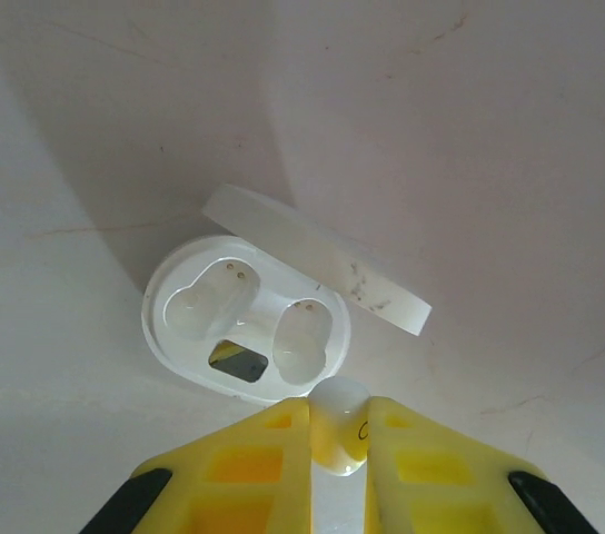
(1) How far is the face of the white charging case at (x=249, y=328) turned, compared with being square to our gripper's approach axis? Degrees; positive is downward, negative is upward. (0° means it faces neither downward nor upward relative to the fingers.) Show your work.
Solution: Normal (right, down, forward): [0.30, 0.18, -0.94]
Fingers: [0.07, -0.45, 0.89]
Result: -15
